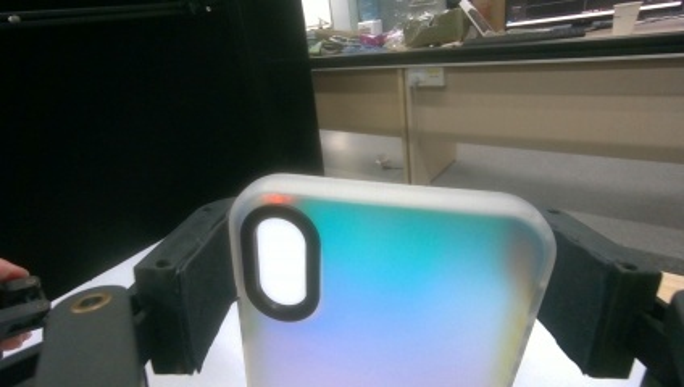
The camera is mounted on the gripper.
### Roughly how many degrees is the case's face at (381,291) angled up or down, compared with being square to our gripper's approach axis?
1 degree down.

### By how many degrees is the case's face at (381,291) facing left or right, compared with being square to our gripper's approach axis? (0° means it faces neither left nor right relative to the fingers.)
5 degrees left.

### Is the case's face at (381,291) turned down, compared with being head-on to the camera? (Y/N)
Y

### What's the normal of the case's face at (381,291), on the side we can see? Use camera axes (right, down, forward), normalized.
x=-0.09, y=0.32, z=-0.94

